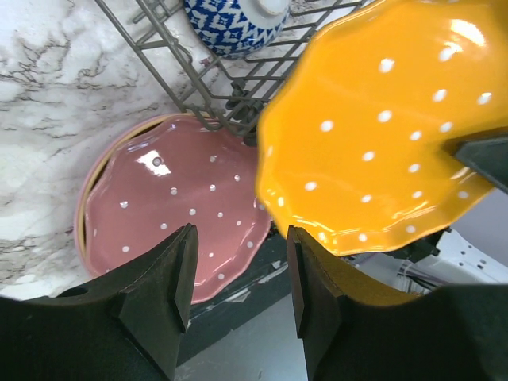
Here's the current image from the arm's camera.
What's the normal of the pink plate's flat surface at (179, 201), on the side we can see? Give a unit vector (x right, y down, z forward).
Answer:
(0.60, 0.30, -0.74)
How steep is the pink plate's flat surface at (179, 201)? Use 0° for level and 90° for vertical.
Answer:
4°.
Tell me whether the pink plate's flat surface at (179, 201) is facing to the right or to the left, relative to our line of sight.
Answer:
Right.
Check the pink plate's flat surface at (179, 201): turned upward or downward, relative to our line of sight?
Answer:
Down.
